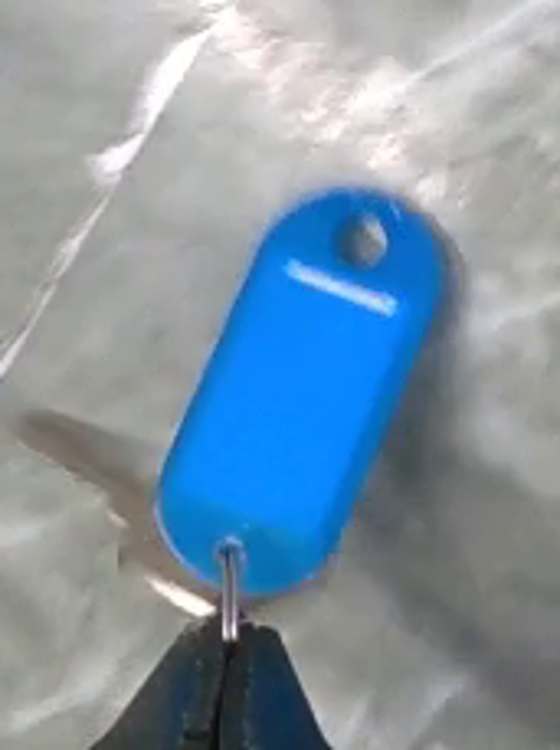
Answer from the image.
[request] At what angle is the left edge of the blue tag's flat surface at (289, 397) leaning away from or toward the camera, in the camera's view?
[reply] Away from the camera by 6°.
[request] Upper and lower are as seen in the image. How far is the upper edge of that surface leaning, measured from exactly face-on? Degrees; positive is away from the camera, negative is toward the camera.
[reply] 4
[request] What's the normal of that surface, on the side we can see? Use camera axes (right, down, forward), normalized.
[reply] (-0.11, -0.09, -0.99)
